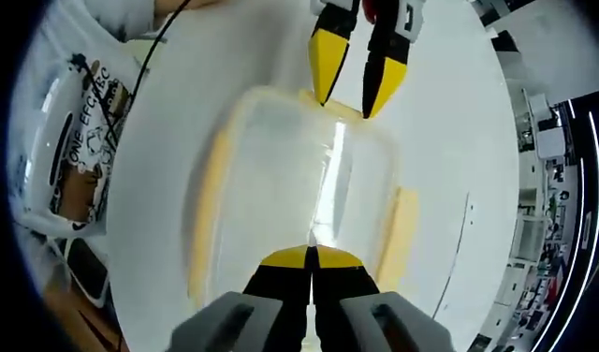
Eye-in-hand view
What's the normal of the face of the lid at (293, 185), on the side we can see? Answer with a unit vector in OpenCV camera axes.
x=0.26, y=-0.04, z=-0.97
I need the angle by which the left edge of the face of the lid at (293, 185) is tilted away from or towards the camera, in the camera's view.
towards the camera by 13 deg
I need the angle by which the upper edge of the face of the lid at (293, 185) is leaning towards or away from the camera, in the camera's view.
0 deg
